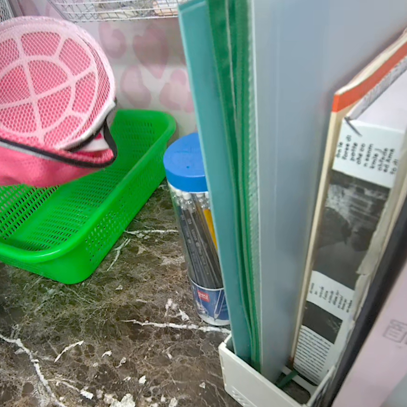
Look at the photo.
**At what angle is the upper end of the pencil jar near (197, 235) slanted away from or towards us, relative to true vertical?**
away by 2 degrees

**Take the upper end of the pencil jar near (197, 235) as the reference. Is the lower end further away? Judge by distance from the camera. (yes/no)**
yes

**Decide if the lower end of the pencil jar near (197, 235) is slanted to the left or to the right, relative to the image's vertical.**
right

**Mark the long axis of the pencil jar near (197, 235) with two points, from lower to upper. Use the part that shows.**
(215, 327) and (177, 137)

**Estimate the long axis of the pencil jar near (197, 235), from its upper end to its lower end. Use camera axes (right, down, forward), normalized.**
x=0.15, y=0.81, z=0.57

